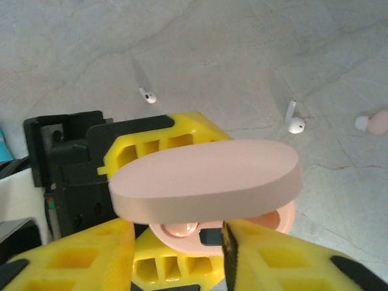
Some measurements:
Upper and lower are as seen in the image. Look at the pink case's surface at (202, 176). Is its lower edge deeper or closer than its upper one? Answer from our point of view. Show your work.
Normal (right, down, forward): [-0.19, -0.90, -0.40]
Result: Closer.

